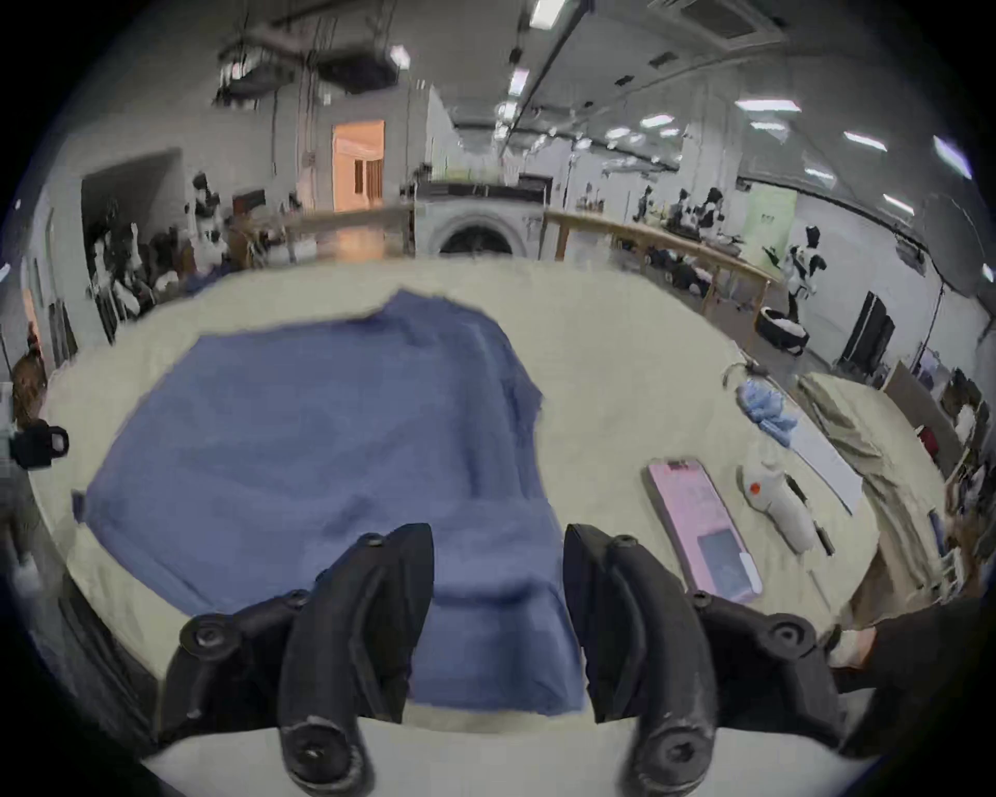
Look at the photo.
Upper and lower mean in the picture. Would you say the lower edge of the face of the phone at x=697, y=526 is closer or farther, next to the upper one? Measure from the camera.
closer
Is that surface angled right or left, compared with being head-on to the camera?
right
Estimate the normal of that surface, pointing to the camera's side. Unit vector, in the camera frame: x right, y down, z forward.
[0.11, -0.76, -0.64]
